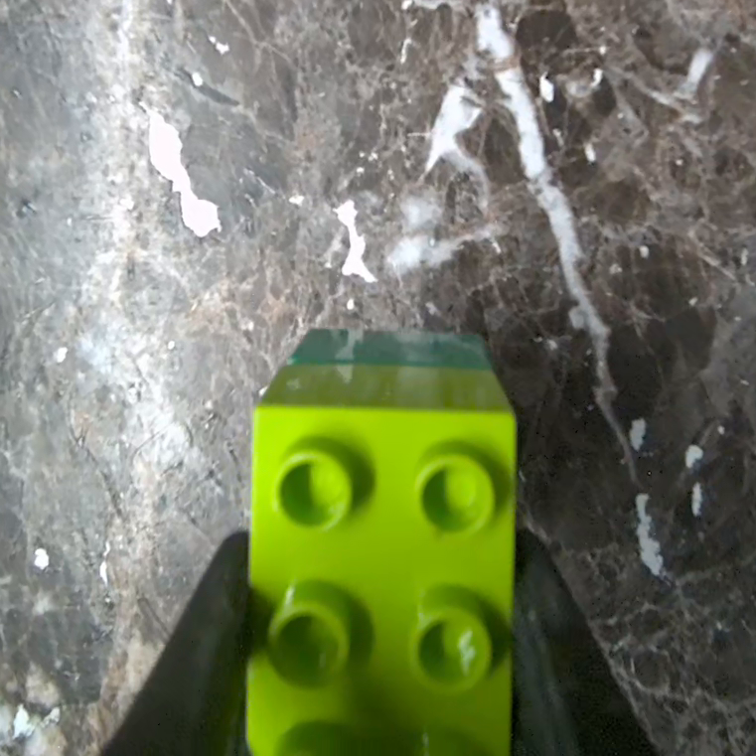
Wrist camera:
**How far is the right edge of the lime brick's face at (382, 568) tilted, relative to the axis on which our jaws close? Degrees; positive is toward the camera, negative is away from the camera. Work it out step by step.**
Normal (right, down, forward): x=-0.02, y=0.15, z=-0.99
Line between the fingertips: x=1.00, y=0.01, z=0.00
Result: 1

